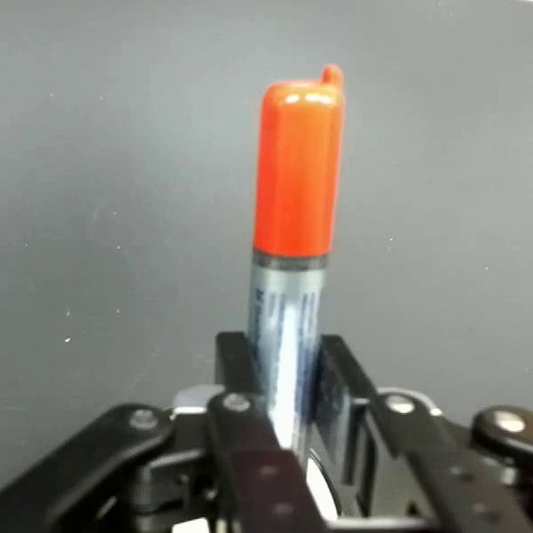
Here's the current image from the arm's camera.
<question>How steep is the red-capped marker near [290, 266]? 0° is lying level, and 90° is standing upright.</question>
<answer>27°.</answer>
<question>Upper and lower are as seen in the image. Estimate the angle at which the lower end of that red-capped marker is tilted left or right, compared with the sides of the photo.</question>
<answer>Left by 3°.</answer>
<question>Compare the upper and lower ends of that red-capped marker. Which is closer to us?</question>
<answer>Upper.</answer>
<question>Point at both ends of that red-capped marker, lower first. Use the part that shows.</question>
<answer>[279, 459] and [302, 65]</answer>
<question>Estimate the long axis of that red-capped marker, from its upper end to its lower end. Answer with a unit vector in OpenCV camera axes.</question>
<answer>(-0.04, 0.96, 0.28)</answer>
